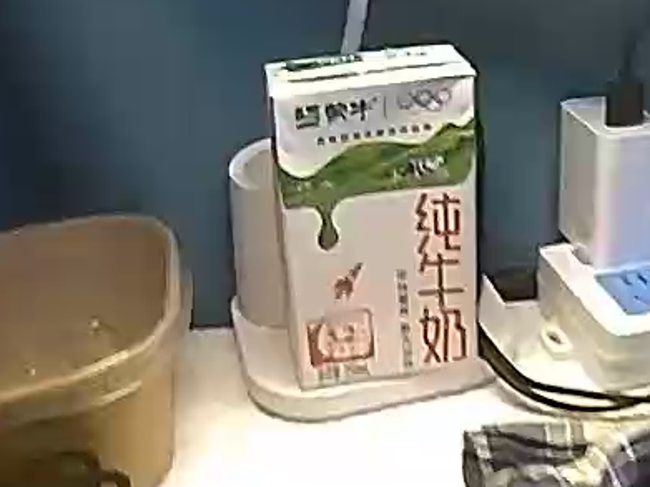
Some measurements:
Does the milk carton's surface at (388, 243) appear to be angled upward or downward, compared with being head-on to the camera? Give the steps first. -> Normal (right, down, forward): x=0.09, y=0.37, z=-0.92
Result: downward
